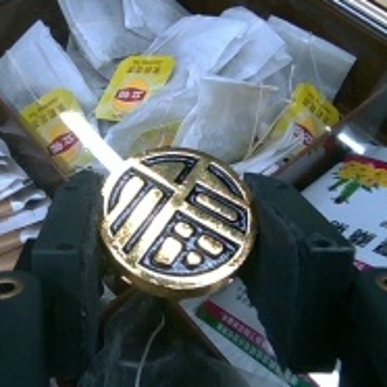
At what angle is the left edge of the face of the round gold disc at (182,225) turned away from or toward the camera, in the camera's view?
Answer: Toward the camera by 3°
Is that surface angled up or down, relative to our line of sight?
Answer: Up
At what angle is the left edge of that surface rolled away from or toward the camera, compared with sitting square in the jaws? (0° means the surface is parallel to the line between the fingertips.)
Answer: Away from the camera by 3°
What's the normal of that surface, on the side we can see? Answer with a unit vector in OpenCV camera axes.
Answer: x=0.07, y=-0.53, z=-0.85
